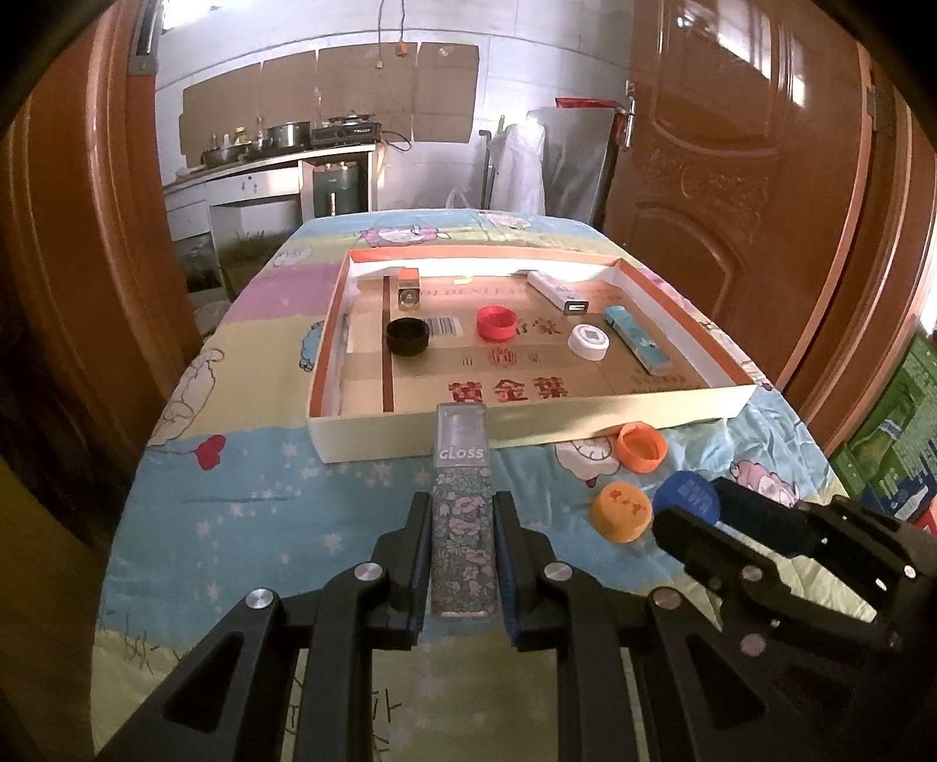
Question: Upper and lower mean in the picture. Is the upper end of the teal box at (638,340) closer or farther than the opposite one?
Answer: Farther.

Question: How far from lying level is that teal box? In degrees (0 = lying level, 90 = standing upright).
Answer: 2°.

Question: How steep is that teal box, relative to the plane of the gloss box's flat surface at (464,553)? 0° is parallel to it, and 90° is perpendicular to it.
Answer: 5°.

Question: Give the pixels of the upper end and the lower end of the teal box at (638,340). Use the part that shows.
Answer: (608,306) and (666,375)

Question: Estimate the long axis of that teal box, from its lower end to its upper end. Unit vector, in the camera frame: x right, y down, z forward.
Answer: (-0.22, -0.67, 0.71)

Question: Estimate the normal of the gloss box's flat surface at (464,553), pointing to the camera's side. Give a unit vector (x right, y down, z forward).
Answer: (0.02, -0.67, -0.75)

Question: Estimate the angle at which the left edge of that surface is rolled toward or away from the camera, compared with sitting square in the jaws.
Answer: 0°.

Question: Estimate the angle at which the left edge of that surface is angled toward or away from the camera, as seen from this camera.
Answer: 1° toward.

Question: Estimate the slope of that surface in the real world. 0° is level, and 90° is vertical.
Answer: 9°.

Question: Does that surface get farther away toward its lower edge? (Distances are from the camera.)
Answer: No.

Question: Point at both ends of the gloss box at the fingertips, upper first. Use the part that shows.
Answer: (458,403) and (465,619)

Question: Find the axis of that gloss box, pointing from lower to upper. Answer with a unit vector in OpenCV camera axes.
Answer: (-0.04, -0.72, 0.69)

